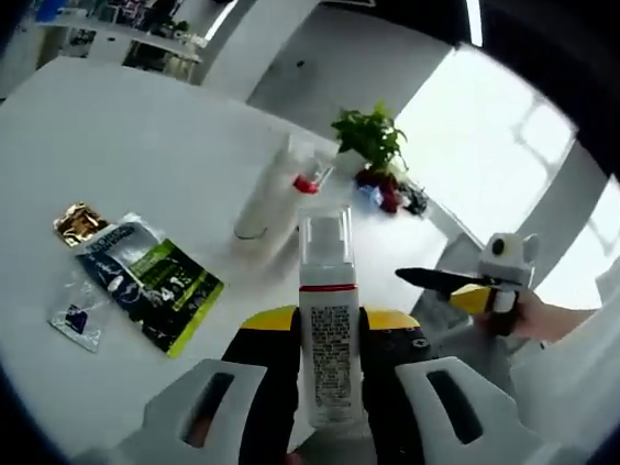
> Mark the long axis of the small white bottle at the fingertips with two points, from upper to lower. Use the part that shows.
column 326, row 207 and column 333, row 427
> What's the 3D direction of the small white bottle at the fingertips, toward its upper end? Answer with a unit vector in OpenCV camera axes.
[-0.02, -0.98, 0.20]
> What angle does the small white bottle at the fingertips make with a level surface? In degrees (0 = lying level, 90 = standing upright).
35°
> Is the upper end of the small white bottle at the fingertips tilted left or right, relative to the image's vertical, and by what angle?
2° left
